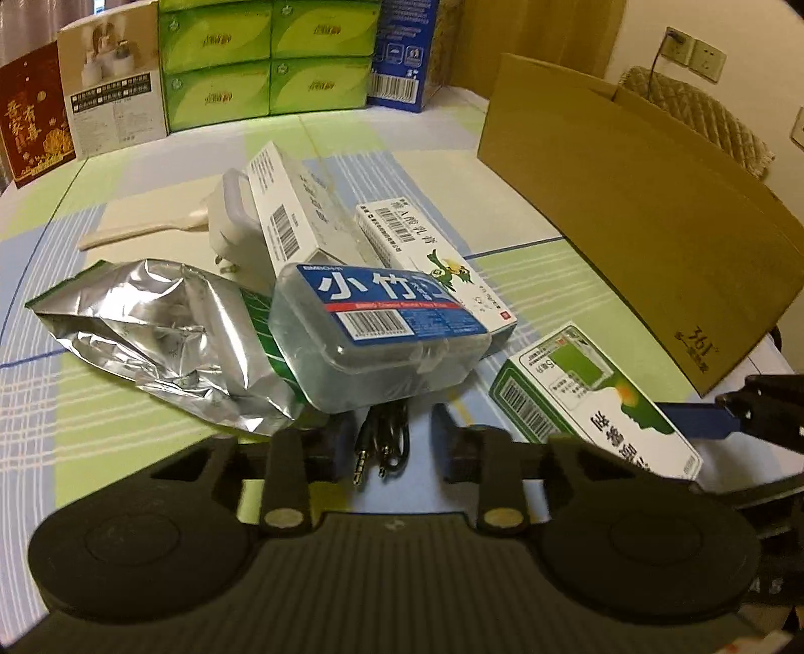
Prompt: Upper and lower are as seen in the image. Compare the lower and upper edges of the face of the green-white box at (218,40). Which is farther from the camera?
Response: the lower edge

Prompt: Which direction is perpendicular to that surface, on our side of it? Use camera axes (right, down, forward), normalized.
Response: [0.40, 0.77, -0.50]

